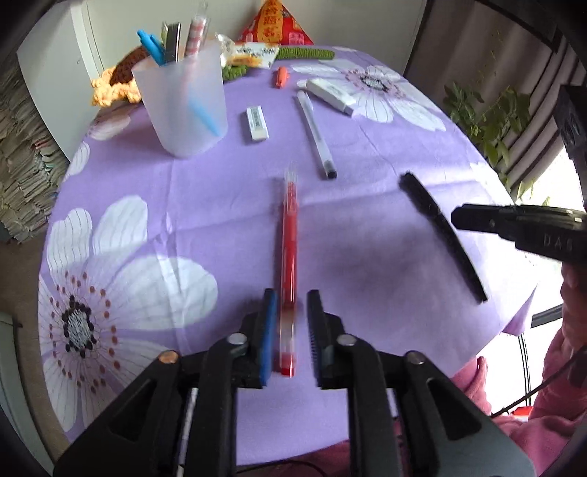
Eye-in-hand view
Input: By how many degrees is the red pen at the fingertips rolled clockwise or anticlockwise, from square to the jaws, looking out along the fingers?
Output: 1° clockwise
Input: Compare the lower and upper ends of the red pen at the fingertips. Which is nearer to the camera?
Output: lower
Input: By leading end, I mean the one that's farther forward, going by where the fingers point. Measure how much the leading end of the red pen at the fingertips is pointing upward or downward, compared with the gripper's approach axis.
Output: 51° up
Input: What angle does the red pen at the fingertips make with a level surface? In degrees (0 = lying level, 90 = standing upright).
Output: 2°
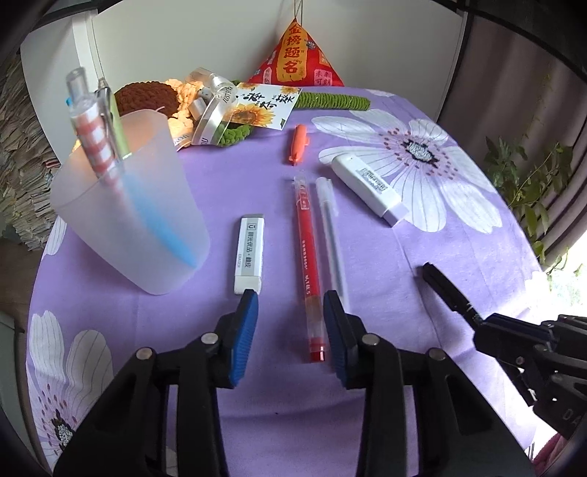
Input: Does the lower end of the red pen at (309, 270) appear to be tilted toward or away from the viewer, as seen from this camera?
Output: toward
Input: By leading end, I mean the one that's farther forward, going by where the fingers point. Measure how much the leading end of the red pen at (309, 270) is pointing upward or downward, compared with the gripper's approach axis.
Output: 42° up
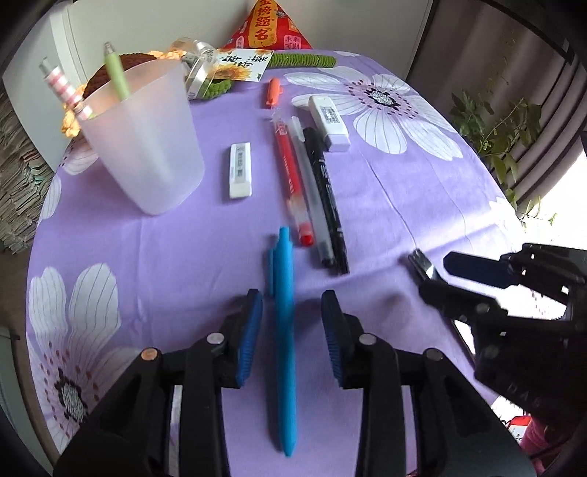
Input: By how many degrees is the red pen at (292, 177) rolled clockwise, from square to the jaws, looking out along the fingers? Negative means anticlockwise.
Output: -13
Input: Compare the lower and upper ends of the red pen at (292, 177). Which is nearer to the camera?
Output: lower
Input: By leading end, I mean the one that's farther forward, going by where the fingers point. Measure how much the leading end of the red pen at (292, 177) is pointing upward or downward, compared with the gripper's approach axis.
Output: 51° up
